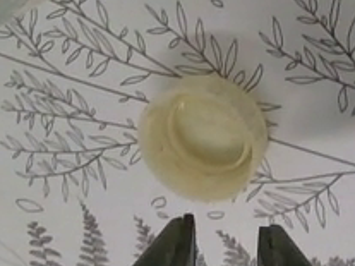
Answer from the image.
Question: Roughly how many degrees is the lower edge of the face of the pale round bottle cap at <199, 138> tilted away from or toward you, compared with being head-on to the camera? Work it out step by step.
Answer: Normal (right, down, forward): (-0.39, 0.45, -0.80)
Result: 29 degrees away.

